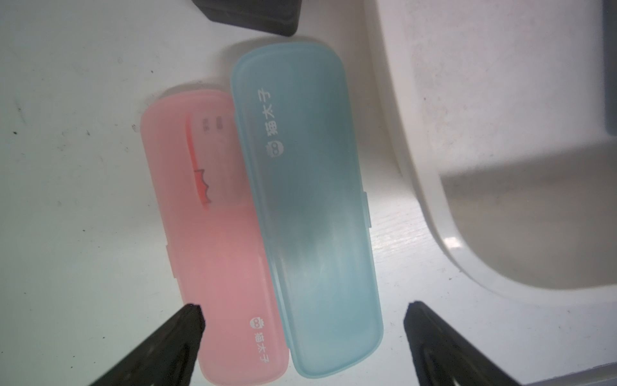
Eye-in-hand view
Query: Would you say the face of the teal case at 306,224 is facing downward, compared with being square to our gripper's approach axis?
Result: no
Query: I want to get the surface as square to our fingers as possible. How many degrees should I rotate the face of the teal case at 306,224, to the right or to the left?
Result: turn it left by 2°
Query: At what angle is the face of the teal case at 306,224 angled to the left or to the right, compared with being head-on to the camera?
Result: right by 2°
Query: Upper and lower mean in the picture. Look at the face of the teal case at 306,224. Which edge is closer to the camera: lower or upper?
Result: upper
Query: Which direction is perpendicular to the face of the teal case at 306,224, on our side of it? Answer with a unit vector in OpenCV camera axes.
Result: (0.05, 0.14, -0.99)
